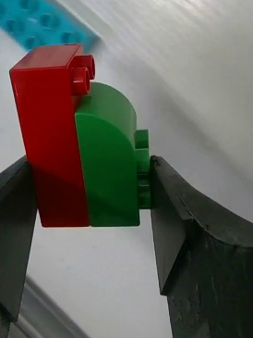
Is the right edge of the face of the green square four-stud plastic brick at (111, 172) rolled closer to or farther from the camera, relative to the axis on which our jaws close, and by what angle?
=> 5 degrees closer.
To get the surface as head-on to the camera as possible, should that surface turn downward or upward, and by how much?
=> Turn it 32 degrees up.
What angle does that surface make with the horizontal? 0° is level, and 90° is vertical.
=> 15 degrees.
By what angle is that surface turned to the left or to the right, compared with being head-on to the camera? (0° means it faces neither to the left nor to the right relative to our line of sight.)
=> 6 degrees left.
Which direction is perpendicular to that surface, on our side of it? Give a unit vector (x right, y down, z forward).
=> (-0.05, 0.52, -0.85)
